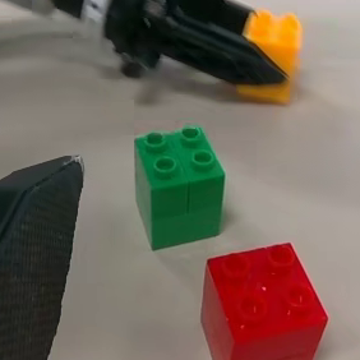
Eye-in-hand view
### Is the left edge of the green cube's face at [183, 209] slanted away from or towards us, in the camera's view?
towards

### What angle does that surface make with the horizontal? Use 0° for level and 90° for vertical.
90°

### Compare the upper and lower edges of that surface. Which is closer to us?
upper

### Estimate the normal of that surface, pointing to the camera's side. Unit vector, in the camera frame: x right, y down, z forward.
[0.27, 0.68, -0.68]

